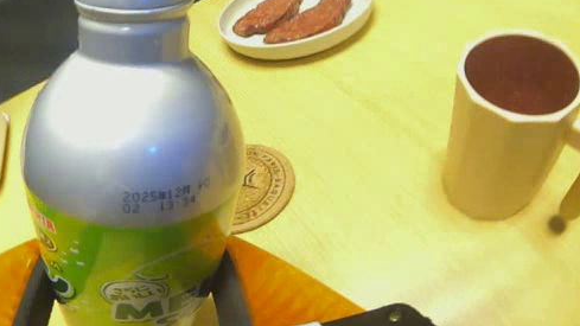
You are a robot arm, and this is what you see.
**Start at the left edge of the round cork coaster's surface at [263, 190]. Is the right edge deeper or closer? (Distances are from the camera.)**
Closer

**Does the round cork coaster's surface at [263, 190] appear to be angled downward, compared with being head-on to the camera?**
Nope

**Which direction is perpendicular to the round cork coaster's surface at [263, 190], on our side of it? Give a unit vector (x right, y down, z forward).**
(-0.17, -0.58, -0.80)

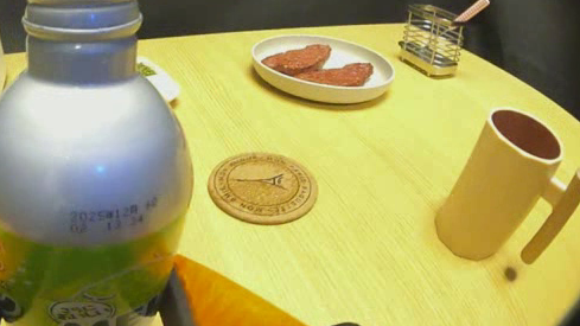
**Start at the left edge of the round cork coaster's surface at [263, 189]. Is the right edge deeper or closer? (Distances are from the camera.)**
Deeper

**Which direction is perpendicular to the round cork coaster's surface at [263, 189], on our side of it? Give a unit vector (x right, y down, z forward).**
(0.20, -0.76, -0.62)

